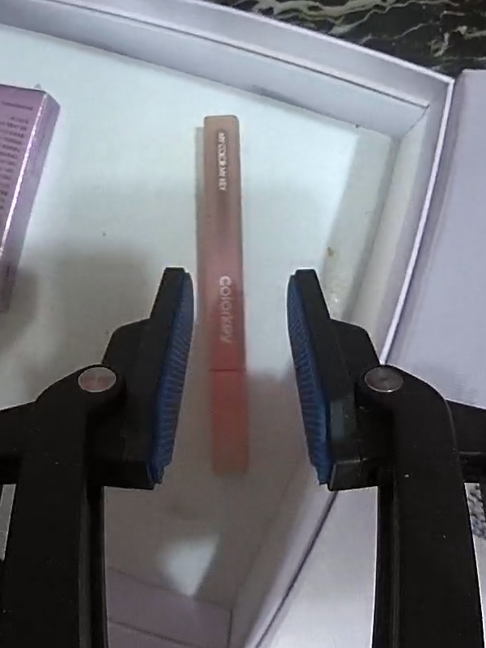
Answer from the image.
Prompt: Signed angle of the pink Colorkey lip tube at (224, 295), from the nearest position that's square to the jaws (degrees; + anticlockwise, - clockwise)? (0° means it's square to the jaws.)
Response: 3

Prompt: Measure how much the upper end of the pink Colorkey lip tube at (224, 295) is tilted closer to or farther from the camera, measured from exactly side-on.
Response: closer to the camera by 1 deg

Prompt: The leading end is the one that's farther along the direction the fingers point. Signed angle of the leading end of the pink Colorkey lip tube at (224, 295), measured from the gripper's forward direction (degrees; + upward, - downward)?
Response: 59

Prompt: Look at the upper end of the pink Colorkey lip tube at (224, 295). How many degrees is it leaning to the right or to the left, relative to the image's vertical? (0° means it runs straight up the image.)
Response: to the left by 2 deg

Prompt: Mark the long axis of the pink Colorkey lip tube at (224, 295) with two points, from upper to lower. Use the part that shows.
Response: (219, 116) and (232, 473)

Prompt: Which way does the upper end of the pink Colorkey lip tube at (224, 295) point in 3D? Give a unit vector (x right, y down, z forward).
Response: x=-0.04, y=-1.00, z=-0.07

